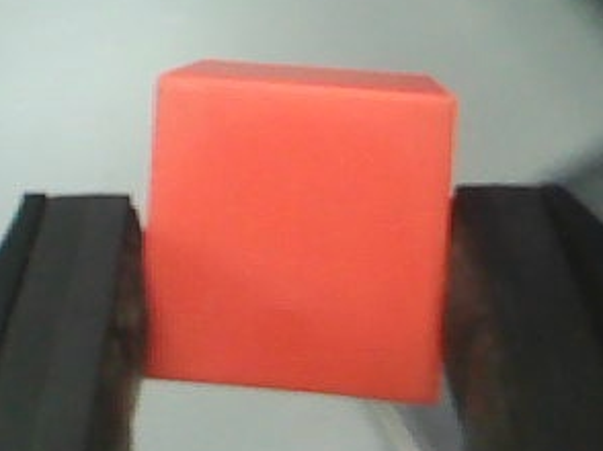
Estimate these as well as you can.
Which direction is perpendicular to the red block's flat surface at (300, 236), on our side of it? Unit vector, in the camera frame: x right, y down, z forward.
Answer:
x=-0.06, y=0.30, z=-0.95
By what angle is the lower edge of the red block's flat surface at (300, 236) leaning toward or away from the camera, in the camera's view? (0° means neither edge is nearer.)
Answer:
Away from the camera by 18°.
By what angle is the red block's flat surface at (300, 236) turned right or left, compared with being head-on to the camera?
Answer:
Left by 4°.
